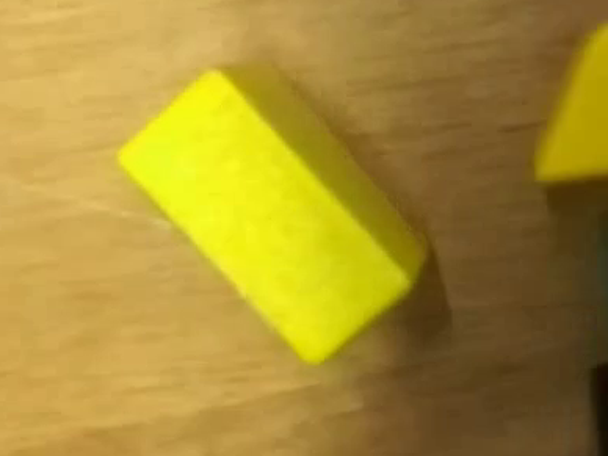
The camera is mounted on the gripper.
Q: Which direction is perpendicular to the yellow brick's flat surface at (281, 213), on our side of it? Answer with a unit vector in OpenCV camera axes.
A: x=-0.15, y=0.11, z=-0.98
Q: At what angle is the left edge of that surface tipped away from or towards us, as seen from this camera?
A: Away by 10 deg
